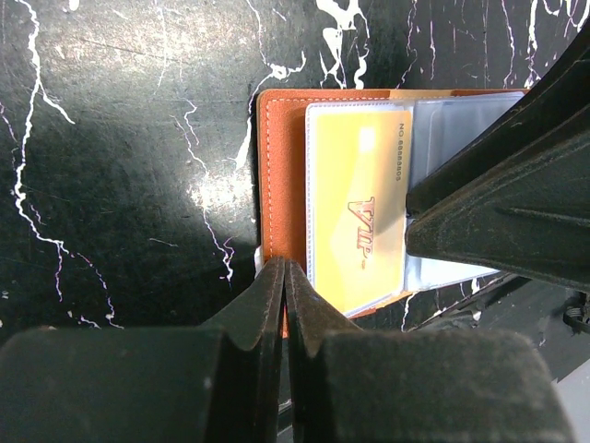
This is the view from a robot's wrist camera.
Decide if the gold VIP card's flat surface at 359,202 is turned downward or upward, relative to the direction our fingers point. Upward
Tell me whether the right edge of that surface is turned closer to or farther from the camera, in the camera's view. Farther from the camera
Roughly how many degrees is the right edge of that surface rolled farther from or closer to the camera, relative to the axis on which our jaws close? Farther from the camera by 26 degrees
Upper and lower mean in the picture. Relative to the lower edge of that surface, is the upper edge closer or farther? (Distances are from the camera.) Closer
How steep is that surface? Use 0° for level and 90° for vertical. 2 degrees
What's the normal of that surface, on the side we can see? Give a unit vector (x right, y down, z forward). (0.46, 0.27, -0.84)
